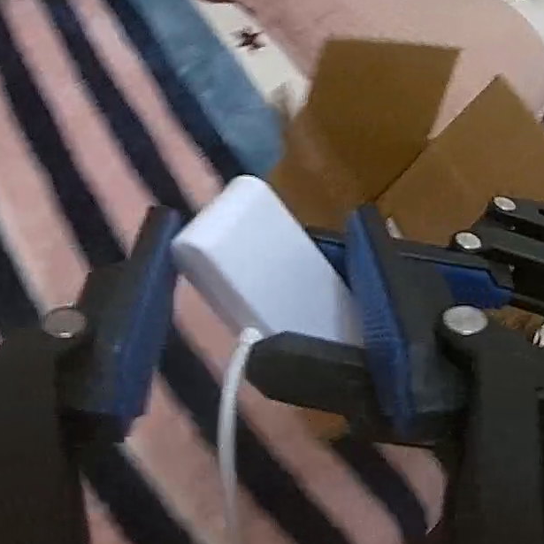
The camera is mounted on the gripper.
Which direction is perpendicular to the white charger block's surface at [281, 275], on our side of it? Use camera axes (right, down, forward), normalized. [0.54, -0.24, -0.81]
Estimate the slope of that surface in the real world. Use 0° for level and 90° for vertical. 13 deg
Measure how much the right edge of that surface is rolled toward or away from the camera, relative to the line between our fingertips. 31 deg away
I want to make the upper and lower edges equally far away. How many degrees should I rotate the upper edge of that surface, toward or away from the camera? turn it 17 deg toward the camera
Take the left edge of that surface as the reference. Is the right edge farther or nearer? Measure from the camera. farther
